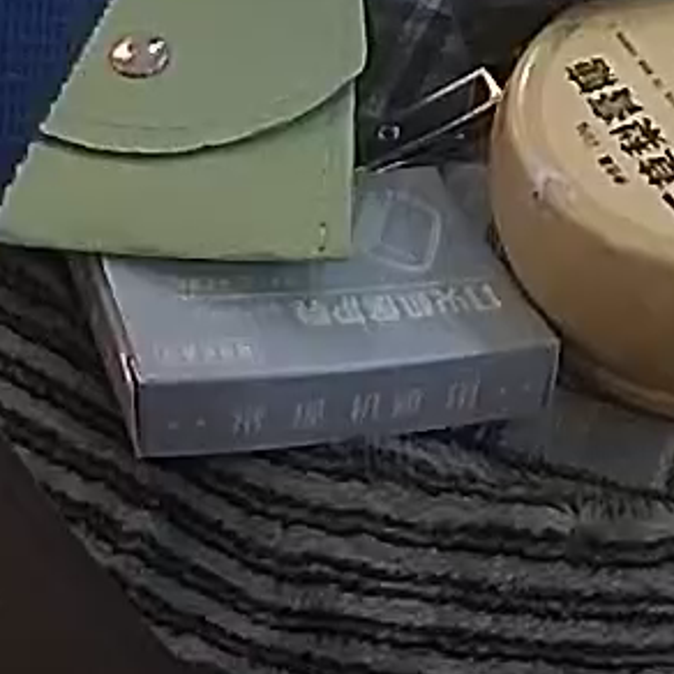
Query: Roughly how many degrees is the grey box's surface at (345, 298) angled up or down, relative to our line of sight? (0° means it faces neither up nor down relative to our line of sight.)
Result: up by 45°
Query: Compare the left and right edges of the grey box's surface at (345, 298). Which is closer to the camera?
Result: left
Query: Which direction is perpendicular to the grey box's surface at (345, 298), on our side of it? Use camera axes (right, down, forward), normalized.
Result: [0.17, -0.68, -0.72]
